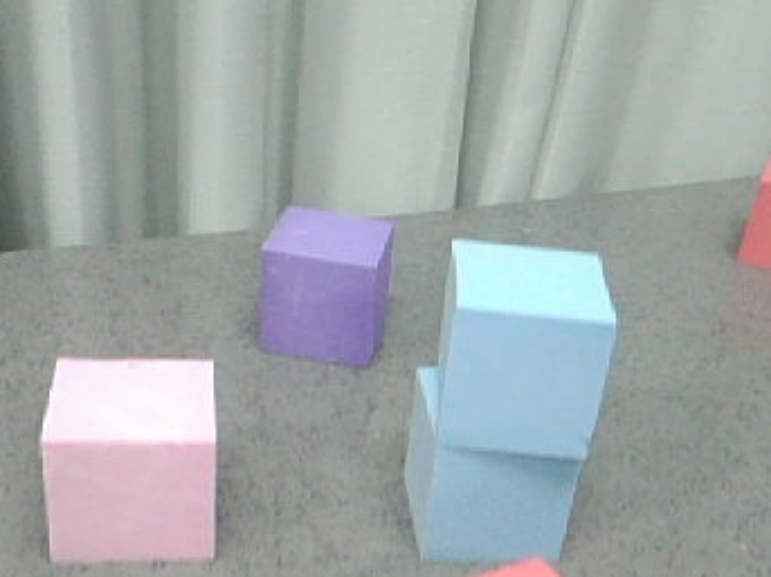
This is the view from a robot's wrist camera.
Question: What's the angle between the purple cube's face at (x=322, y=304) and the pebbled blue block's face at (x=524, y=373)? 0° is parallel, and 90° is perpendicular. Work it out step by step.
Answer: Normal (right, down, forward): (-0.17, 0.44, -0.88)
Other normal: (-0.04, 0.45, -0.89)
Result: 8°

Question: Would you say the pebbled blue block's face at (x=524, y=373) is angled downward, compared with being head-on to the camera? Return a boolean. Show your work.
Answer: Normal (right, down, forward): (-0.04, 0.45, -0.89)
Result: True

